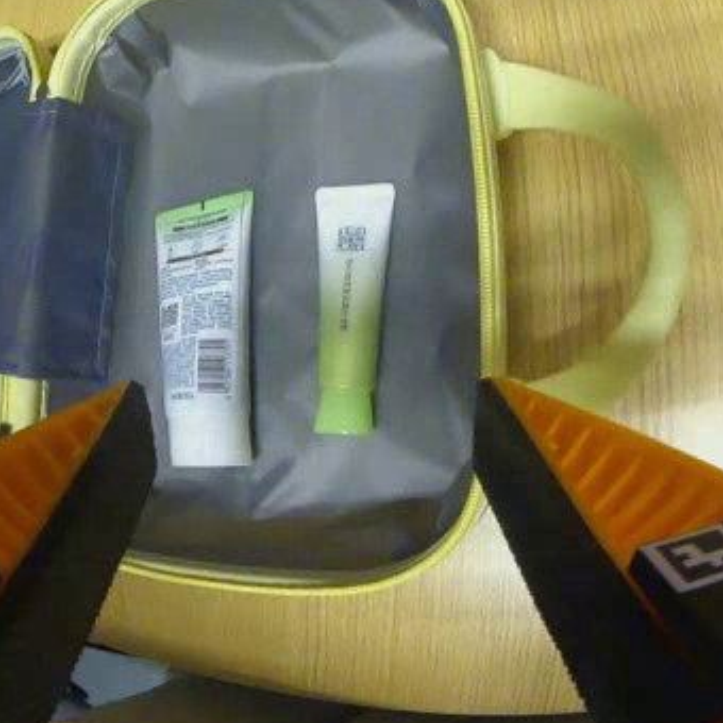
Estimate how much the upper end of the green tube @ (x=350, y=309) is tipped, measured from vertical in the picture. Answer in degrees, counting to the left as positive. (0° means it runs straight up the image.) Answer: -3
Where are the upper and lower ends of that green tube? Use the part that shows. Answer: (x=355, y=182) and (x=344, y=436)
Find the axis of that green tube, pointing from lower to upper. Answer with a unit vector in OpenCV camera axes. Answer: (0.03, -1.00, 0.03)
